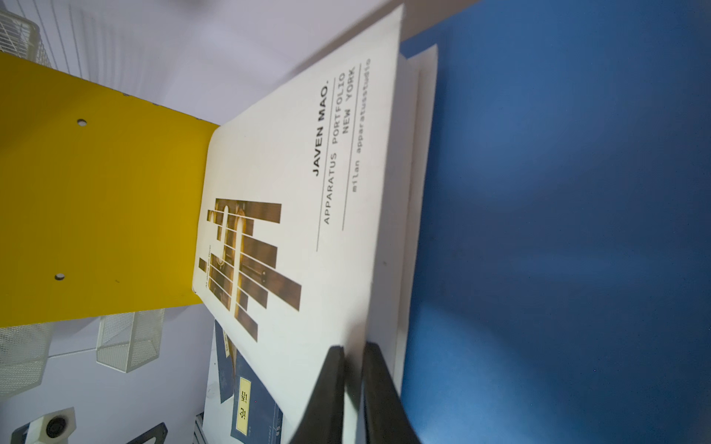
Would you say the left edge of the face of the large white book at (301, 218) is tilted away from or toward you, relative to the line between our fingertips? away from me
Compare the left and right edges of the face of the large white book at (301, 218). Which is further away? the left edge
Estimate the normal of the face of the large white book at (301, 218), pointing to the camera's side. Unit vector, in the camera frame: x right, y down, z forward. x=-0.72, y=-0.08, z=-0.69
